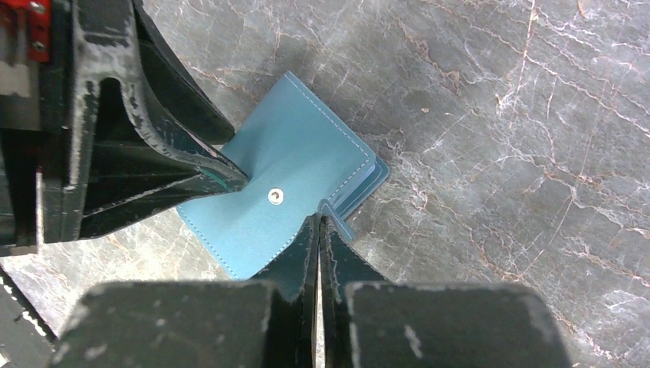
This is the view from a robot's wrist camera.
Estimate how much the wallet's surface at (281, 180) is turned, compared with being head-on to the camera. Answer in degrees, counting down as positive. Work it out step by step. Normal (right, down, forward): x=-0.30, y=0.00, z=-0.95
Result: 0
